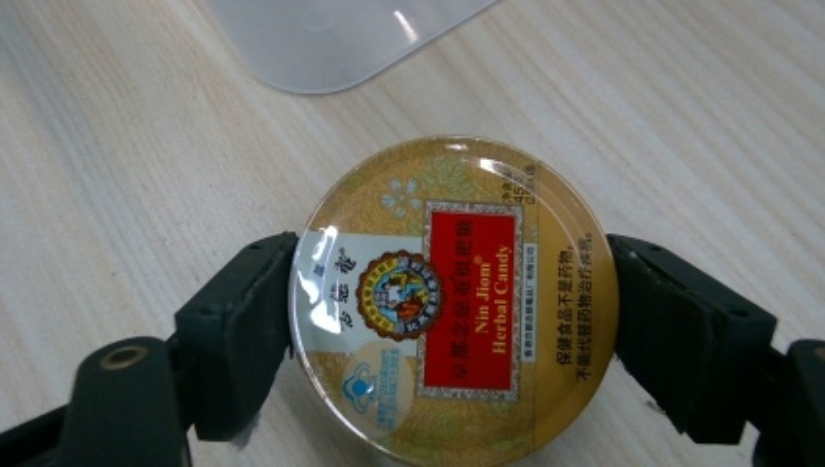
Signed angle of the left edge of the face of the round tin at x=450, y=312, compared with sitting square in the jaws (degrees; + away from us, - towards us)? -3
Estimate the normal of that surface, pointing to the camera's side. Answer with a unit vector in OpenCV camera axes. [0.06, -0.08, -1.00]
